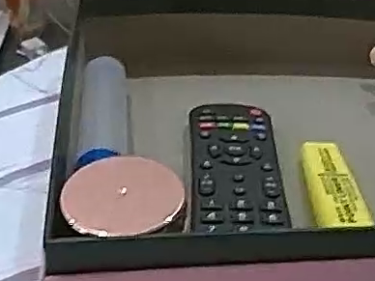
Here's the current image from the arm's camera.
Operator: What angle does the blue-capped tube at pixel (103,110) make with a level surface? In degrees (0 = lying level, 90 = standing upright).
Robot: 2°
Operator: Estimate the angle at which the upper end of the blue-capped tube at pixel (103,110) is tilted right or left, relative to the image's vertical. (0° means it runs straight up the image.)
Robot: 2° right
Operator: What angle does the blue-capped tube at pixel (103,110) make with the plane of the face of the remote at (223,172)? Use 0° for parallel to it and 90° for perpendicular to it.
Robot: 4°
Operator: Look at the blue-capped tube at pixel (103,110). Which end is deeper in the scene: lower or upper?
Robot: upper
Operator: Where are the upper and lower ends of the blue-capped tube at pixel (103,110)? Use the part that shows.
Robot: (105,56) and (102,164)
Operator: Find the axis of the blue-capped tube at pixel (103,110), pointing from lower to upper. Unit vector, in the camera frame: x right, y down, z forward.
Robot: x=-0.09, y=-0.58, z=0.81
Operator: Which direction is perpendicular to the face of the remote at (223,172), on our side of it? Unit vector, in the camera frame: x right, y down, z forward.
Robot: x=0.00, y=-0.85, z=-0.52
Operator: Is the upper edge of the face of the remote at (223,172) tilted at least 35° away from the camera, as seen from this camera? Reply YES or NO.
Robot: YES
